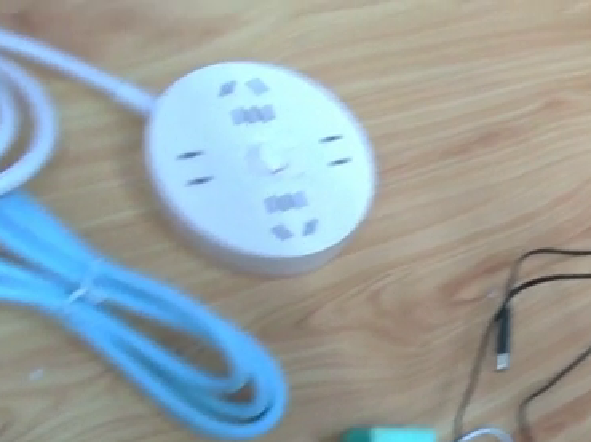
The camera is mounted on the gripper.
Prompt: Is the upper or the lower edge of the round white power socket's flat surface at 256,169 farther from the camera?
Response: Upper.

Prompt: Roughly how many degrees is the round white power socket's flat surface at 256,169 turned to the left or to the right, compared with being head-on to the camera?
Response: 7° right.

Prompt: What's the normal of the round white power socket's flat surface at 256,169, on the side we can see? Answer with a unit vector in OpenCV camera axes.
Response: (0.15, -0.39, -0.91)

